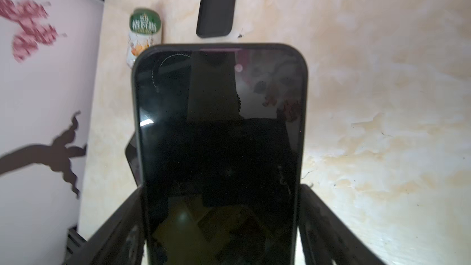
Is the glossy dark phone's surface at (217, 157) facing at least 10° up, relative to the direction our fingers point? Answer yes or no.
Yes.
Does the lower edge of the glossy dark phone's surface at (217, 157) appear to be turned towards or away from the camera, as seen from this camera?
Away.
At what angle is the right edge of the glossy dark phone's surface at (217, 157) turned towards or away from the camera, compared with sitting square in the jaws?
Away by 1°.
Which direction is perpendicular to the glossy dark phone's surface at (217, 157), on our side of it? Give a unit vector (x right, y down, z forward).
(0.10, 0.35, -0.93)
